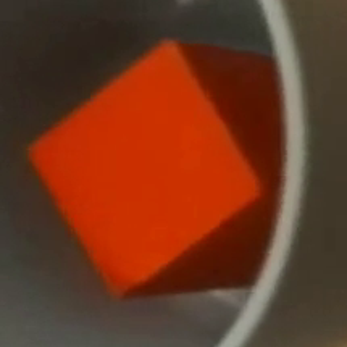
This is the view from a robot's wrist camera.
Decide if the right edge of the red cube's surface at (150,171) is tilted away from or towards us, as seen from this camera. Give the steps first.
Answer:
Normal (right, down, forward): (-0.62, -0.01, -0.78)
Result: towards us
